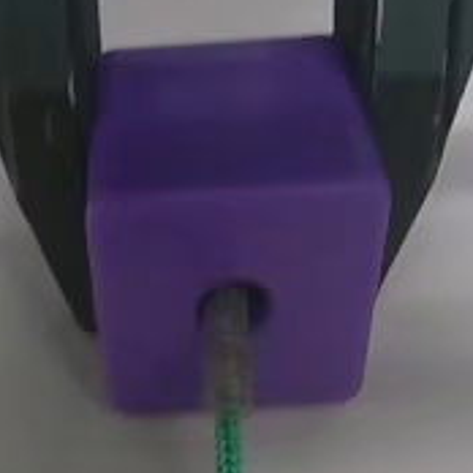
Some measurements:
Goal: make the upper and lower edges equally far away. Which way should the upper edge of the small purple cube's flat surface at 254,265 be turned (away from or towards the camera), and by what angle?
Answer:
turn it away from the camera by 37°
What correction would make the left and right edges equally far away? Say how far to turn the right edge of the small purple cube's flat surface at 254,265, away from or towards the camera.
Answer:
turn it towards the camera by 7°
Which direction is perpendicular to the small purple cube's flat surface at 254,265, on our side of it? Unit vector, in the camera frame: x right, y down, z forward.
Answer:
[0.09, 0.57, -0.82]
